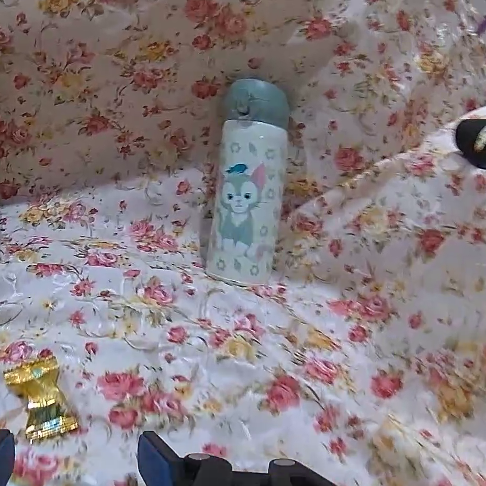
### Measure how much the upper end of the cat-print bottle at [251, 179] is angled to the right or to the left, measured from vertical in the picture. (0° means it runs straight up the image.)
Right by 7°.

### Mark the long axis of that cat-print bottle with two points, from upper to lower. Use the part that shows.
[259, 79] and [235, 280]

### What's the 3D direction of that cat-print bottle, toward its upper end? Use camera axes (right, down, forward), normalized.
x=0.19, y=-0.98, z=-0.12

